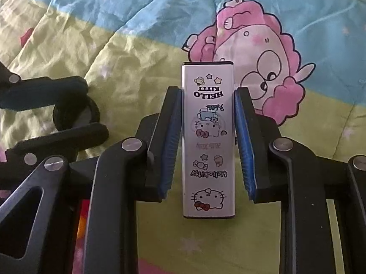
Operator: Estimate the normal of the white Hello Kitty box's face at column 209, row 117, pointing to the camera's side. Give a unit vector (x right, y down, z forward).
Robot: [-0.18, 0.00, -0.98]
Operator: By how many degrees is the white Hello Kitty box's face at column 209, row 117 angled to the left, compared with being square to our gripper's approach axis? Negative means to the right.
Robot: 6
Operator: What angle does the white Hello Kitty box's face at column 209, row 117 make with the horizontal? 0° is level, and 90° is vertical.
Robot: 10°
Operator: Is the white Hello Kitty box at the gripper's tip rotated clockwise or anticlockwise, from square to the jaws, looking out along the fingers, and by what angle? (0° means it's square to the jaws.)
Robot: 1° anticlockwise
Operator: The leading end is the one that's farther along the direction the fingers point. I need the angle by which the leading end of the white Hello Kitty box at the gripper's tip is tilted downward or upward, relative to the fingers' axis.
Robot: 54° up
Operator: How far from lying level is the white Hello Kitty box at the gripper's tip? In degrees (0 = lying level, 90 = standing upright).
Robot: 12°
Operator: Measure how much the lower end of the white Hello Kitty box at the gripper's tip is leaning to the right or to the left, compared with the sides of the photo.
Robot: 1° right
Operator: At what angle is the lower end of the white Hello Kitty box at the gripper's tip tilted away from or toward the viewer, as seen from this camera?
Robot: 4° away
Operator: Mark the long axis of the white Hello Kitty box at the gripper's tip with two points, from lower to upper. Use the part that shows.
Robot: column 208, row 217 and column 207, row 61
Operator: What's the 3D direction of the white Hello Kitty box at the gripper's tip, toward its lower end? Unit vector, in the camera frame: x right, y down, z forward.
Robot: [-0.01, 1.00, 0.05]
